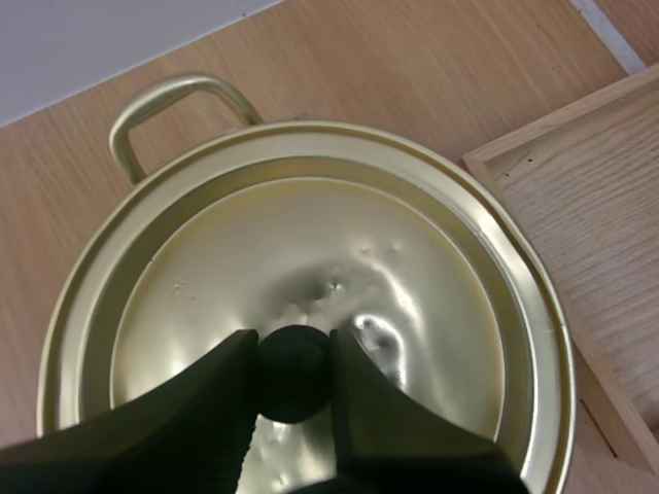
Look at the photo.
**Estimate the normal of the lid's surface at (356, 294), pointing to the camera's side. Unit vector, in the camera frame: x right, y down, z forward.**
x=-0.08, y=-0.17, z=-0.98

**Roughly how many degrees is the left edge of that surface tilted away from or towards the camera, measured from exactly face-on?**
away from the camera by 1 deg

